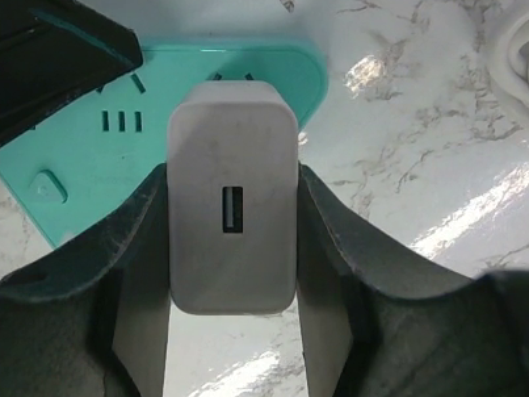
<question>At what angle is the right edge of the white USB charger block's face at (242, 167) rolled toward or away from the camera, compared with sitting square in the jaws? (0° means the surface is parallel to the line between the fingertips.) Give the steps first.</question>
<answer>Normal (right, down, forward): [0.03, 0.29, -0.96]
Line between the fingertips: [1.00, -0.01, 0.05]
Result: 1 degree toward the camera</answer>
